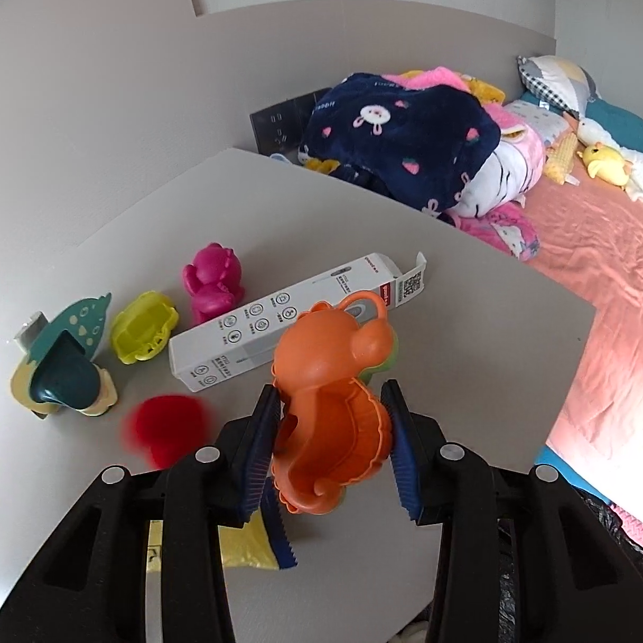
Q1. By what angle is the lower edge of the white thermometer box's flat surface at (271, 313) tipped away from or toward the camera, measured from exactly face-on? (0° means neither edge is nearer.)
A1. 36 degrees toward

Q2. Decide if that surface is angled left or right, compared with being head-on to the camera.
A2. left

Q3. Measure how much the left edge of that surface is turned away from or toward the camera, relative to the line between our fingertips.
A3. 6 degrees away

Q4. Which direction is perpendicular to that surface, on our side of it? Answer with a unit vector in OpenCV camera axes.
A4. [-0.12, -0.54, -0.83]

